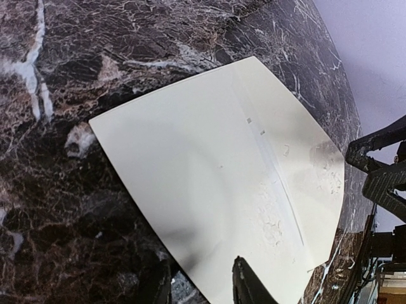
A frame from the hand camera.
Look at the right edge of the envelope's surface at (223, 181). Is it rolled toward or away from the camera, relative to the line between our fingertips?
Away from the camera

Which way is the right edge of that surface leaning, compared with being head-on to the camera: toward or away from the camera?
Away from the camera

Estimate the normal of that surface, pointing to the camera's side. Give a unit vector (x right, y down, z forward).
x=0.60, y=-0.15, z=-0.79

